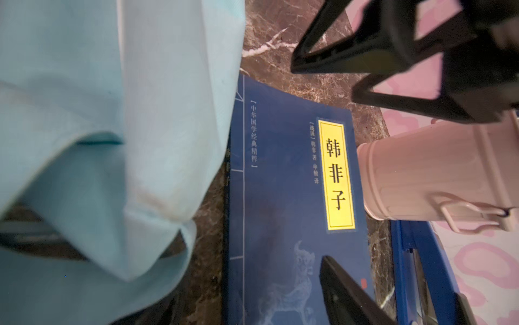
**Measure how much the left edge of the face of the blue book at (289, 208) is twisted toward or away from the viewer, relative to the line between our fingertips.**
27 deg toward the viewer.

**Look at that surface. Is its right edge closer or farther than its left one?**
Farther.

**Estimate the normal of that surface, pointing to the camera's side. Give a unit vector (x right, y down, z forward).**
x=0.49, y=-0.23, z=-0.84

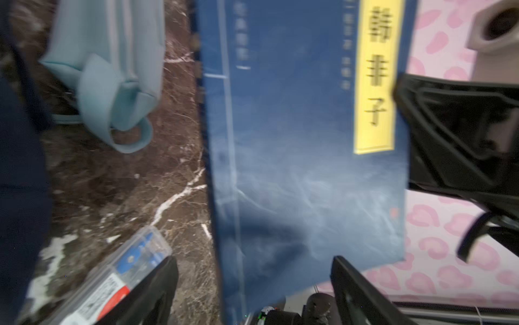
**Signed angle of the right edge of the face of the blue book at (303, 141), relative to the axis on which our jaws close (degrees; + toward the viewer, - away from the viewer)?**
-18

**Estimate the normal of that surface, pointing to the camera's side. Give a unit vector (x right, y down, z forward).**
x=0.35, y=0.13, z=-0.93

